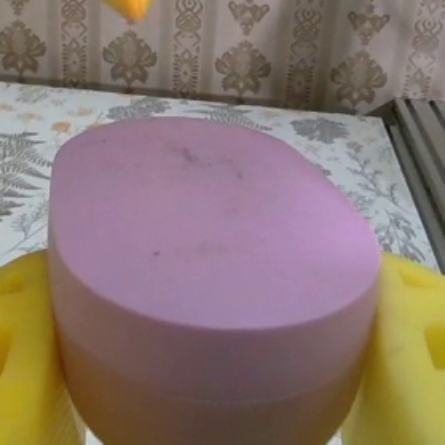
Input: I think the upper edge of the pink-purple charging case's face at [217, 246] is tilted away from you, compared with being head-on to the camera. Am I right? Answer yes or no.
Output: Yes
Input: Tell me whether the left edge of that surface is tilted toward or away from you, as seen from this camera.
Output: Toward
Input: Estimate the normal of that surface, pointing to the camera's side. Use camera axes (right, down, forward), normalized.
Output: (0.09, -0.83, -0.55)
